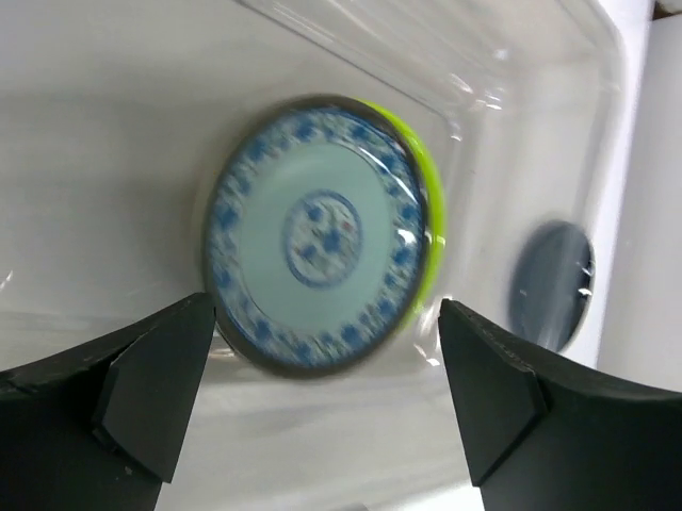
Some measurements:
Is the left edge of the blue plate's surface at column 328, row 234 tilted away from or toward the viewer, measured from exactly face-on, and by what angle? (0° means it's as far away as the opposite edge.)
32° toward
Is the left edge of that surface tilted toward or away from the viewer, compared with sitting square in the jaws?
Toward
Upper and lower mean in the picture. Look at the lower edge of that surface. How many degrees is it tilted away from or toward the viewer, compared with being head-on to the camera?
9° away
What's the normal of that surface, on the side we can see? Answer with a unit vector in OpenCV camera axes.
[0.55, 0.17, -0.82]
